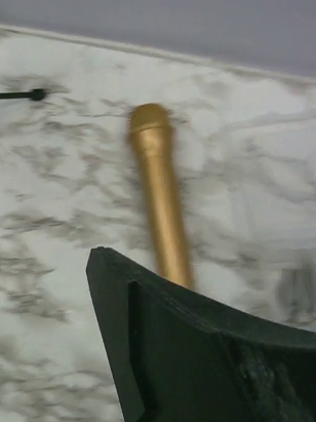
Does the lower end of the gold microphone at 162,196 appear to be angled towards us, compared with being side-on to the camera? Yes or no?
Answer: yes
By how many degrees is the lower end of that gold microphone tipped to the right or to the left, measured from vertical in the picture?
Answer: right by 9 degrees
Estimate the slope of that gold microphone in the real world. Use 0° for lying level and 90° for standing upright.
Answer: 5 degrees
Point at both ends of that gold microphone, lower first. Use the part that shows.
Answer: 177,290 and 146,103
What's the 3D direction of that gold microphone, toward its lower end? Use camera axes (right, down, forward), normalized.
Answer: (0.14, 0.96, -0.23)
